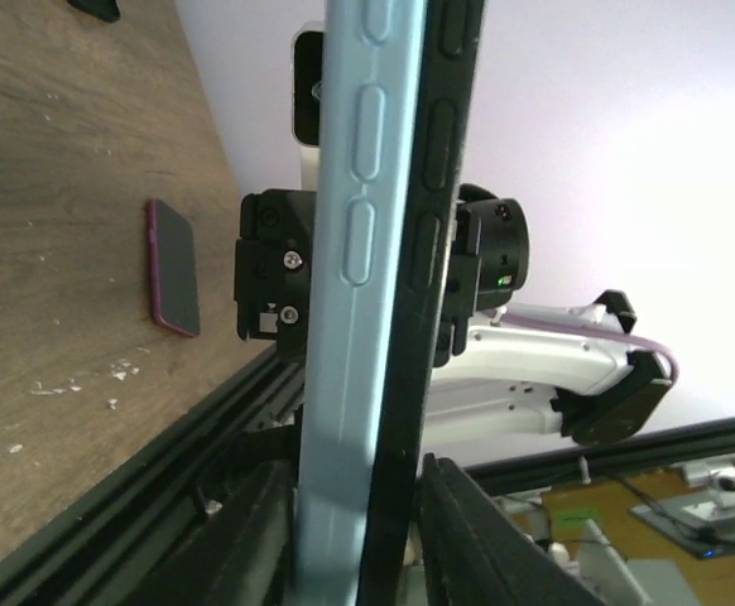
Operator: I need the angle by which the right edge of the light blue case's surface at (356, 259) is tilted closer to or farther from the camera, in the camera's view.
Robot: farther by 1°
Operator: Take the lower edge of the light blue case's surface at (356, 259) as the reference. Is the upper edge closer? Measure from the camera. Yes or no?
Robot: yes
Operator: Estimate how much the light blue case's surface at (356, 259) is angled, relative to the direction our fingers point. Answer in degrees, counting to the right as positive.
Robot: 1
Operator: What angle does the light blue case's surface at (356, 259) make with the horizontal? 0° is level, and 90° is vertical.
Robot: 80°
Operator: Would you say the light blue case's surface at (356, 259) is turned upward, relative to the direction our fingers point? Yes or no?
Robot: yes
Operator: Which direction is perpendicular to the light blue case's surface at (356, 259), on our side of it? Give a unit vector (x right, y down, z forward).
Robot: (0.04, 0.24, -0.97)
